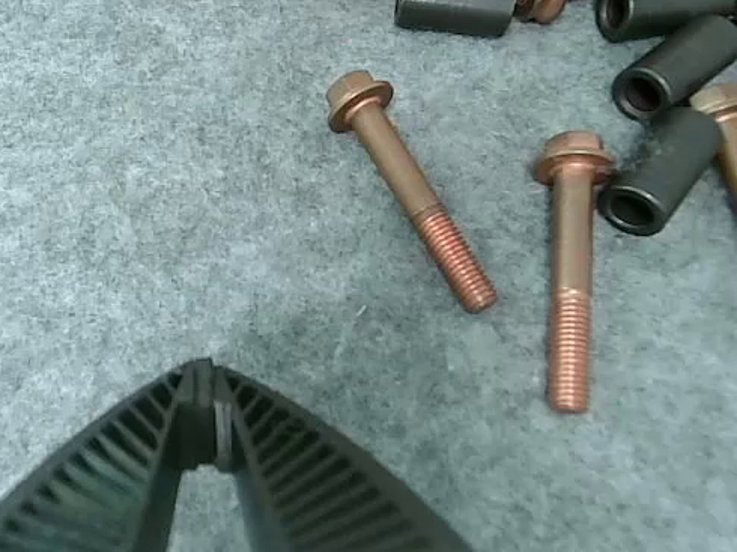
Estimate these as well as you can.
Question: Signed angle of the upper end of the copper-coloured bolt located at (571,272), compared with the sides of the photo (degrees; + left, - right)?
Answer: -2

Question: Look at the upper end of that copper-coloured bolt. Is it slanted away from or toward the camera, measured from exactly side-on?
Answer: Away from the camera.

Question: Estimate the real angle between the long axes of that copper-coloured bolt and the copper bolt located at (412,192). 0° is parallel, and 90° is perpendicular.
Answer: 36°.

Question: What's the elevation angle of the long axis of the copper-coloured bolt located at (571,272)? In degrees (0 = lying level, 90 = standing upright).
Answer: 6°.

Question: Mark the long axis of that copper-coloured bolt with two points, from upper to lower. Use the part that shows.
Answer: (576,132) and (567,413)

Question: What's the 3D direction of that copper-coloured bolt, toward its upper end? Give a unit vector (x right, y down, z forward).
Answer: [0.12, -0.94, 0.31]

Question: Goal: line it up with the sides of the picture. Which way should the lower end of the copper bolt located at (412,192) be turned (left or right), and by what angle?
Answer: Turn it left by 32°.

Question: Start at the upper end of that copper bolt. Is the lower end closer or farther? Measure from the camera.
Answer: Closer.

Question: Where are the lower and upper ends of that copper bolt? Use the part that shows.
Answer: (485,308) and (341,77)

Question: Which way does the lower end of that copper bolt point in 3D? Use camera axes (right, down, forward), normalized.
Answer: [0.48, 0.85, -0.21]

